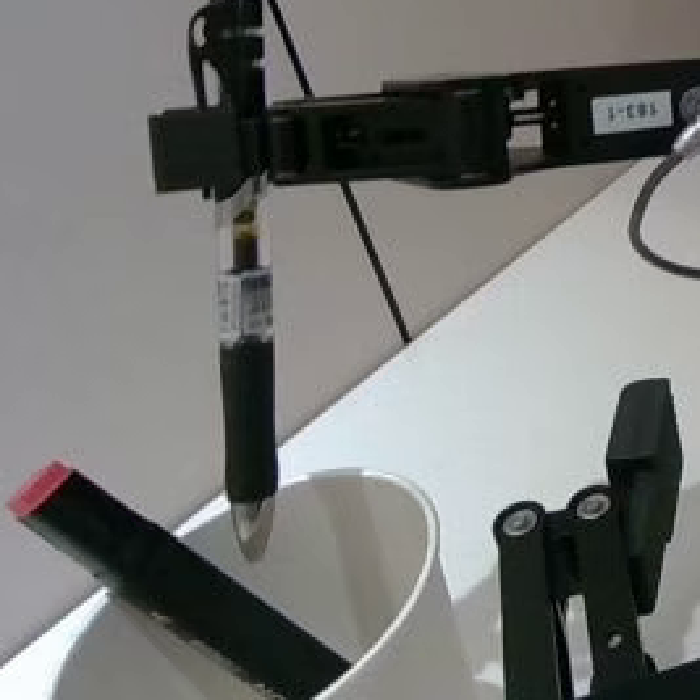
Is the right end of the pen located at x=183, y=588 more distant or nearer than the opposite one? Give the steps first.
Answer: Ends: right x=332, y=687; left x=25, y=485
Axis, left to right (right, down, forward): [0.74, 0.65, 0.19]
Result: More distant
